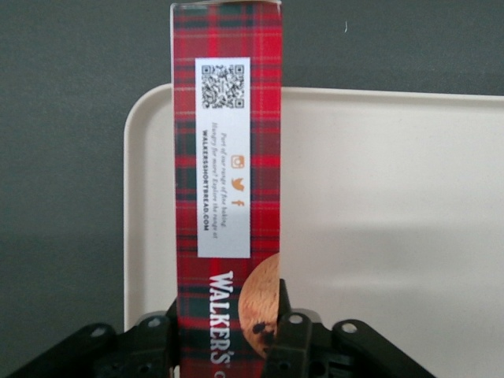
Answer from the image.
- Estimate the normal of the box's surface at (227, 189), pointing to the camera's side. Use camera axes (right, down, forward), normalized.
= [-0.04, 0.09, -1.00]
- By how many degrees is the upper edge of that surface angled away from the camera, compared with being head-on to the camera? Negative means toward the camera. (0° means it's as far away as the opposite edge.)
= -5
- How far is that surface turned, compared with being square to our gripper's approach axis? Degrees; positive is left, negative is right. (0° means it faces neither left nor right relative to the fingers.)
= 2
